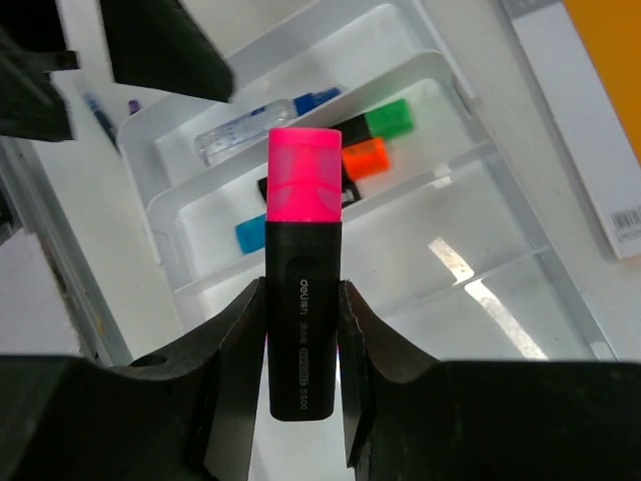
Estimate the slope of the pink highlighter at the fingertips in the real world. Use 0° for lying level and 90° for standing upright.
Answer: 12 deg
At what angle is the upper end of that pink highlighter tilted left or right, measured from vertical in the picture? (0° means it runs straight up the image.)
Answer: 0 deg
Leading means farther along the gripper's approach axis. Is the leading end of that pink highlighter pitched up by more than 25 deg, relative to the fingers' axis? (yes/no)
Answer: yes
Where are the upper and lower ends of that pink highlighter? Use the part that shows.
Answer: (300, 129) and (302, 420)
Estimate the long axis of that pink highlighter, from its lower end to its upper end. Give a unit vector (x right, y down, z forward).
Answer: x=0.00, y=-1.00, z=-0.05
